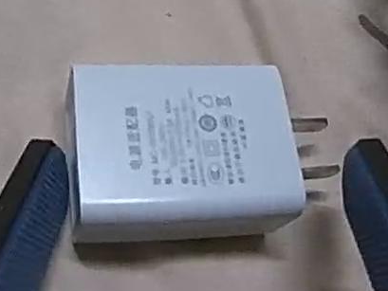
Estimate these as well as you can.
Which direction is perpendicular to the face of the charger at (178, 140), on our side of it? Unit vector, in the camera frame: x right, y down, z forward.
[0.20, -0.33, -0.92]

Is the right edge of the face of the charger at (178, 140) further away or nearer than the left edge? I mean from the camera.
further away

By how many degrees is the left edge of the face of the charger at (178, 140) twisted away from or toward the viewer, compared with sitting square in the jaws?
11 degrees toward

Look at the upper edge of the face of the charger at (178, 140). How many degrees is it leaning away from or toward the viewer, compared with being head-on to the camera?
20 degrees away

